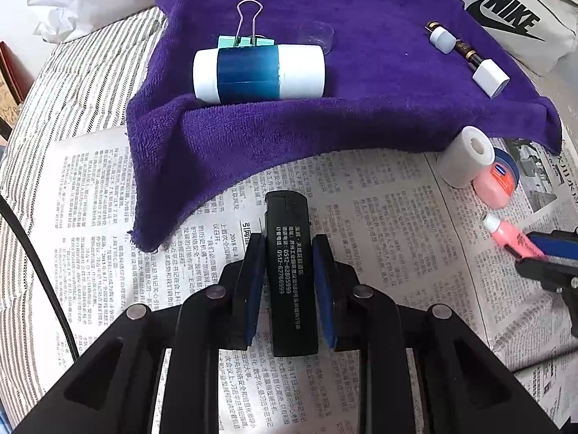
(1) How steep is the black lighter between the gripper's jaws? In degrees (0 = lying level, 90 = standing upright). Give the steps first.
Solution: Ends: lower (x=297, y=356); upper (x=285, y=190)
Axis, upper to lower (right, down, forward): x=0.07, y=0.95, z=-0.31
Up: x=0.07, y=-0.34, z=-0.94
Result: 1°
